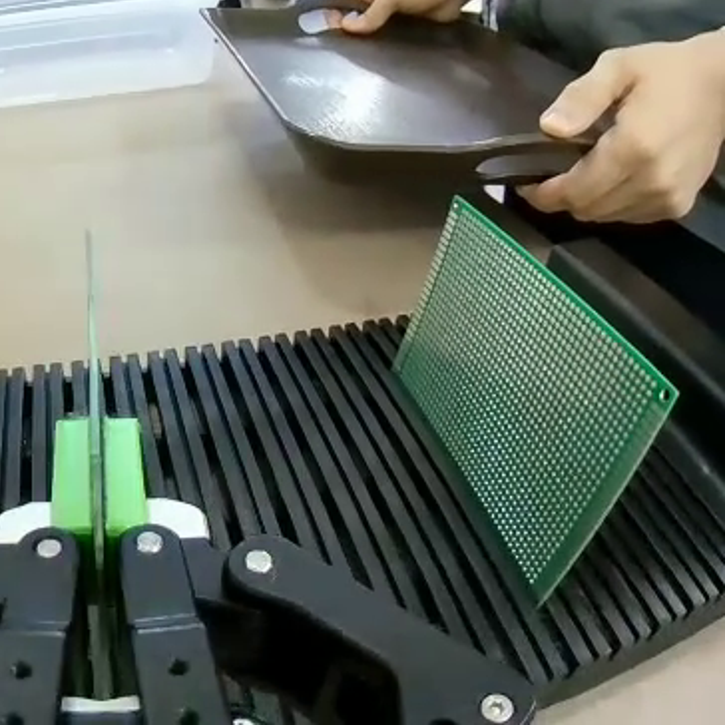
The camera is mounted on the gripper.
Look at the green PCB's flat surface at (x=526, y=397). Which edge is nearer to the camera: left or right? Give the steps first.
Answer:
Normal (right, down, forward): [-0.87, -0.06, -0.49]
Result: the right edge
